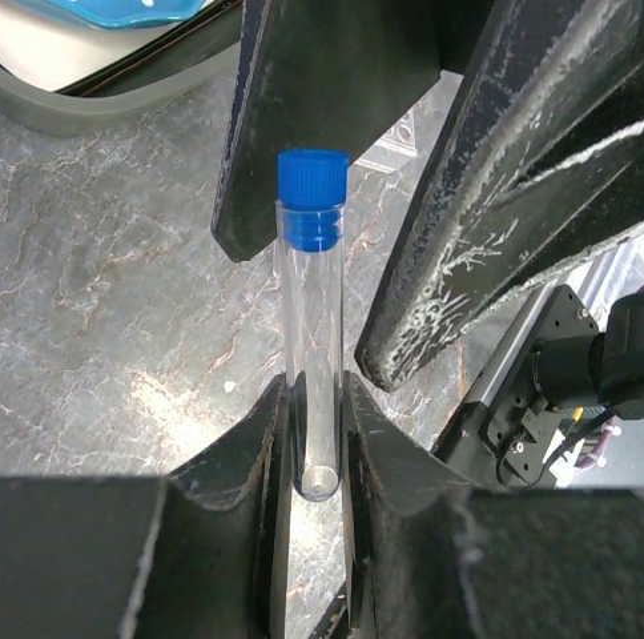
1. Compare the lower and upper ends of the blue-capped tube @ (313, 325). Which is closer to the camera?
The upper end
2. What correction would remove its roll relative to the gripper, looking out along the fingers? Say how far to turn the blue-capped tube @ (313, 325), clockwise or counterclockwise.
0°
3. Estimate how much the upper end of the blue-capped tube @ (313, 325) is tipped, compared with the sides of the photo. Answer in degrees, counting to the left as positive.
1
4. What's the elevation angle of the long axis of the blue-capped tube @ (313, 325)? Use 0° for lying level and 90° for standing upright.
35°
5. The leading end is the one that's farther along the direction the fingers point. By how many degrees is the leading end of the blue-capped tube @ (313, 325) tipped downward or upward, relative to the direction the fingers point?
Upward by 69°
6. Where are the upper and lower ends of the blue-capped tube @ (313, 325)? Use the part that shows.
(309, 149) and (317, 501)
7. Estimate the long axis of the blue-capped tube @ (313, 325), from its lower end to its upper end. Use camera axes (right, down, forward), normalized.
[-0.01, -0.87, -0.49]
